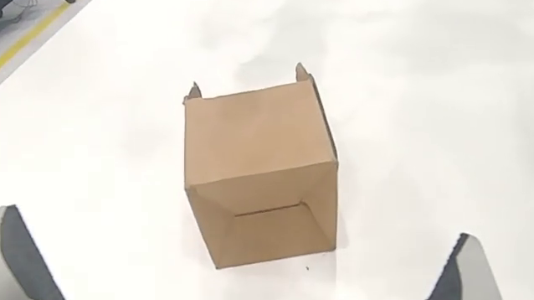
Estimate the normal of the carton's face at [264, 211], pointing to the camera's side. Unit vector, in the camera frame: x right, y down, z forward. (0.12, 0.65, -0.75)
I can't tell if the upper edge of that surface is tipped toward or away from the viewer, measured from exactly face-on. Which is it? toward the viewer
